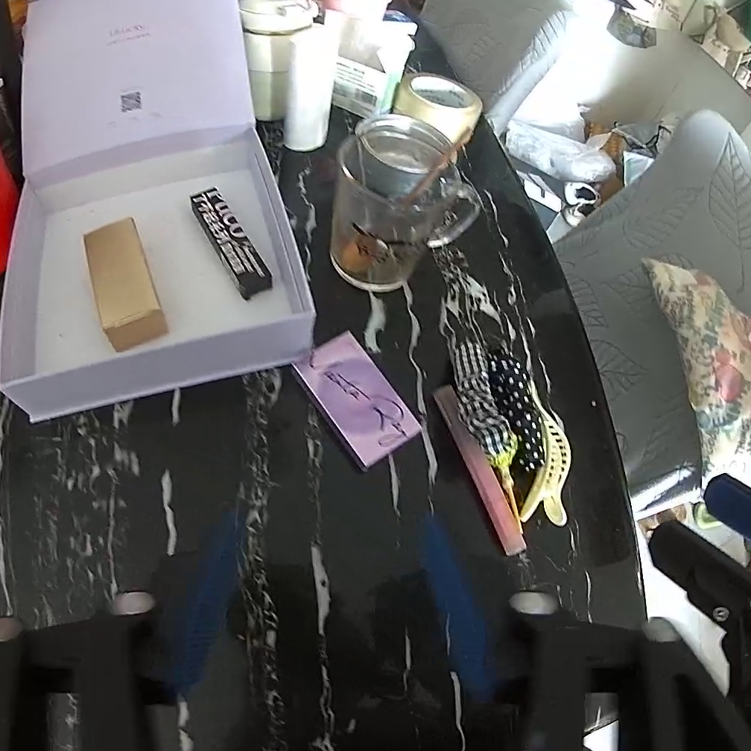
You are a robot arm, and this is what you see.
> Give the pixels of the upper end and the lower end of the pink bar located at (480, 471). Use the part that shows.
(438, 389) and (519, 553)
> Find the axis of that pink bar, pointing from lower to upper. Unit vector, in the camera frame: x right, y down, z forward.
(-0.42, -0.84, 0.34)
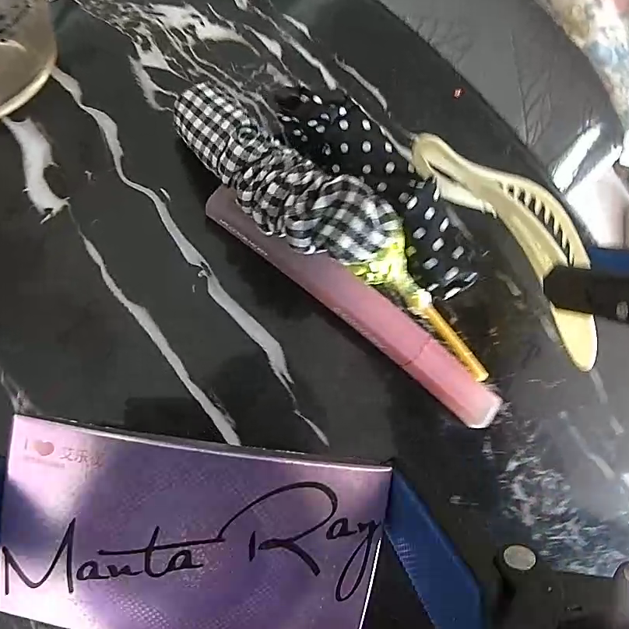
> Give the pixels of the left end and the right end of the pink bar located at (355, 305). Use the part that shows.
(207, 201) and (494, 416)
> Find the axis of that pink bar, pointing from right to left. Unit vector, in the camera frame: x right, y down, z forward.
(-0.81, -0.59, -0.05)
